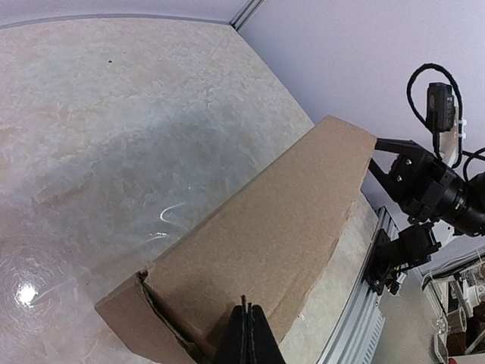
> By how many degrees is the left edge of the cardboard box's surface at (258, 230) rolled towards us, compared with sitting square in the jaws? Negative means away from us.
17
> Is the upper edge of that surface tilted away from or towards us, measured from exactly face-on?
Away.
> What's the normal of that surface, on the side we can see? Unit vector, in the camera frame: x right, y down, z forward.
(0.28, -0.71, -0.65)
